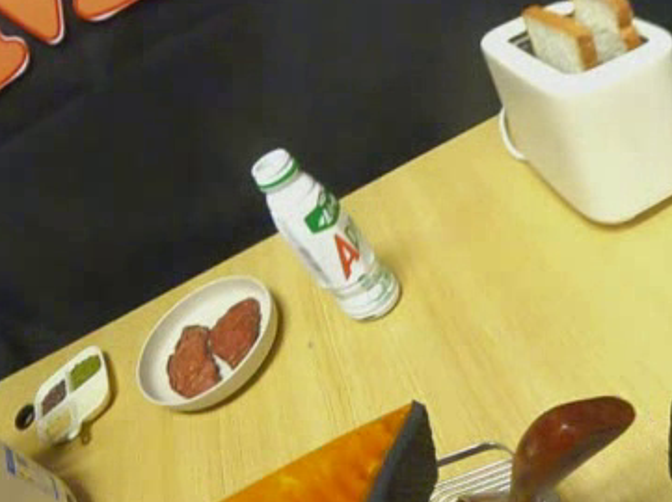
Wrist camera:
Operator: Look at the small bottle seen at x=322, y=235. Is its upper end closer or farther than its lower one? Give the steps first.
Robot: Ends: upper x=263, y=154; lower x=385, y=314
Axis, lower to upper (right, down, forward): x=-0.51, y=-0.75, z=-0.42
Result: closer
